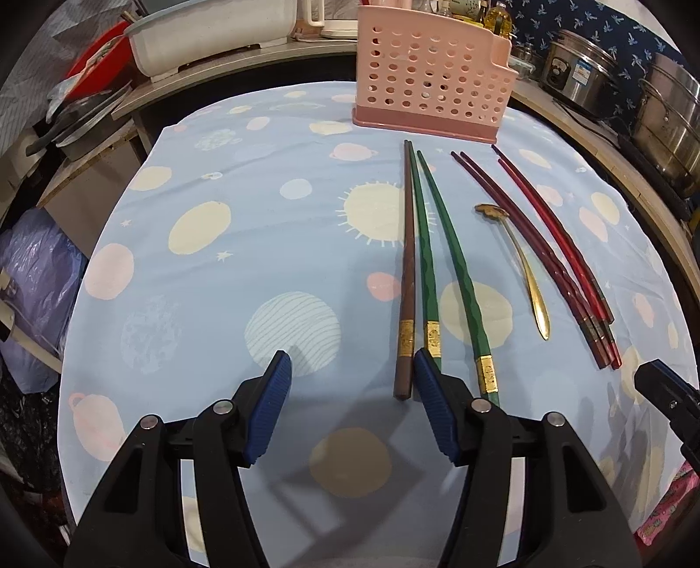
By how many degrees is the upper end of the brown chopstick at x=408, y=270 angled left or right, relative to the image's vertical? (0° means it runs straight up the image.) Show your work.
Ends: upper x=406, y=140; lower x=401, y=400
Result: right by 1°

